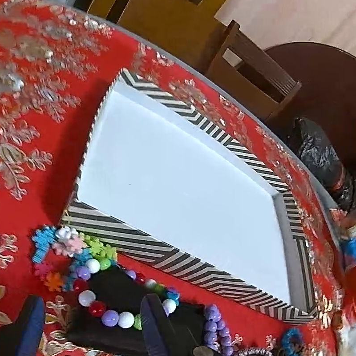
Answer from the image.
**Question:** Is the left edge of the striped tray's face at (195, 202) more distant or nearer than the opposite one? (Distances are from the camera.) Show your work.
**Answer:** Normal (right, down, forward): x=0.61, y=-0.57, z=-0.55
Result: nearer

